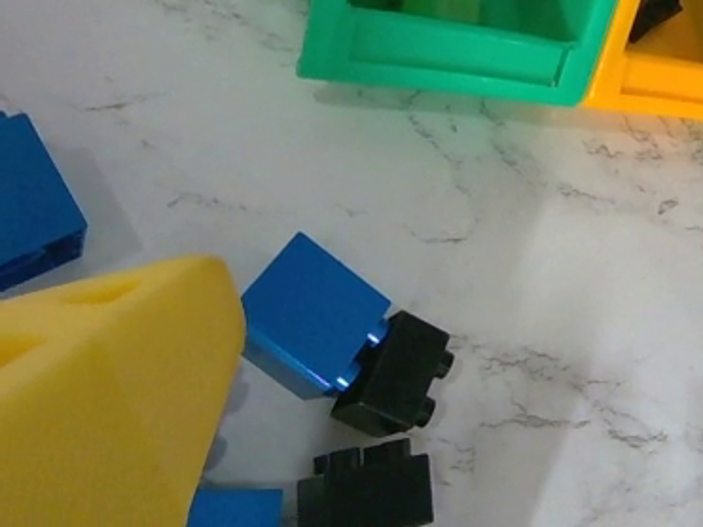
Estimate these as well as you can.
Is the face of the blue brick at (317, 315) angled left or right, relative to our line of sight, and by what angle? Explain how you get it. Normal (right, down, forward): (0.29, -0.24, -0.93)
Result: 15° right
